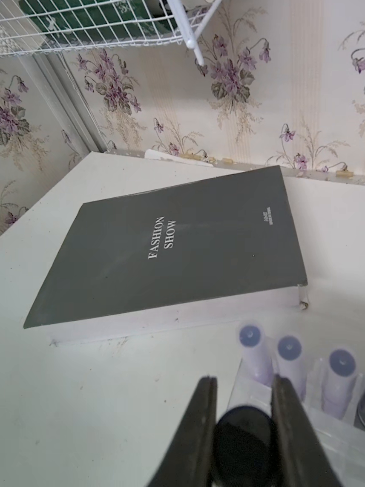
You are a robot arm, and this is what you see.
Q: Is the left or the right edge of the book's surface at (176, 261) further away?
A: the left edge
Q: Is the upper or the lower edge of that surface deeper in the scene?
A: the upper edge
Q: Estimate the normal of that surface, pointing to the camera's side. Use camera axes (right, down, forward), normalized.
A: x=-0.31, y=-0.65, z=-0.69
